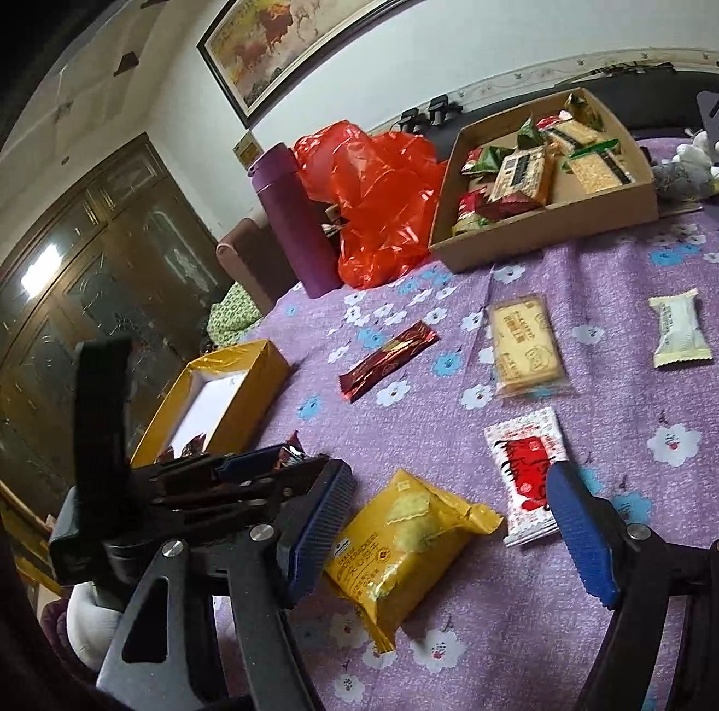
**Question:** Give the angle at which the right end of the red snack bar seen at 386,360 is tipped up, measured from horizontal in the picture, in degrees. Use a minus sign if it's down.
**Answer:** 36

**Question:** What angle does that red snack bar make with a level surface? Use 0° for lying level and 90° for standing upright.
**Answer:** 1 deg

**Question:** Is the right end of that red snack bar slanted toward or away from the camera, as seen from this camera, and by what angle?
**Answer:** 6 deg toward the camera

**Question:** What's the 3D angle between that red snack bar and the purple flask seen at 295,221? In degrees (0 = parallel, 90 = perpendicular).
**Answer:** 79 deg

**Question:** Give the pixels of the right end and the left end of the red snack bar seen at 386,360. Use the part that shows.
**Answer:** 432,327 and 341,393

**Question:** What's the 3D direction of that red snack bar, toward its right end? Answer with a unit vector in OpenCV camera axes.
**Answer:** [0.79, -0.59, -0.16]

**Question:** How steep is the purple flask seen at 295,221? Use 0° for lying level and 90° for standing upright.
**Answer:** 79 deg

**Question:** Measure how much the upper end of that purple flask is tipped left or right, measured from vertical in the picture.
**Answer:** 24 deg left

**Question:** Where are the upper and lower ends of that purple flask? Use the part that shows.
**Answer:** 264,150 and 329,292

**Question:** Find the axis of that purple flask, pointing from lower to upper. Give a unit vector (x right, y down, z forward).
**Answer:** [-0.43, -0.78, -0.46]

